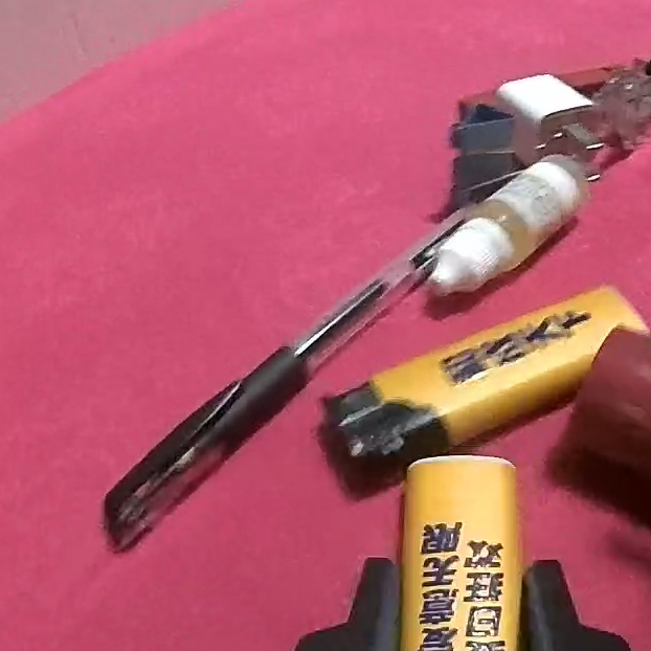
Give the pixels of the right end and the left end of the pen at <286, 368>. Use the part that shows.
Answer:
<481, 213> and <104, 535>
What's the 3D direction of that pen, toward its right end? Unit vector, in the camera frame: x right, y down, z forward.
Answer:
x=0.71, y=-0.58, z=0.41
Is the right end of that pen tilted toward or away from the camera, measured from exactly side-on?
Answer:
away from the camera
